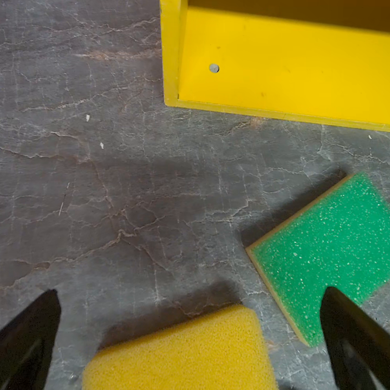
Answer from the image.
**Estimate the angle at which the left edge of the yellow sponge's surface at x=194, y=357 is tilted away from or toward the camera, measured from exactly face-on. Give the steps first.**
Normal (right, down, forward): [0.10, -0.26, -0.96]
Result: Toward by 6 degrees.

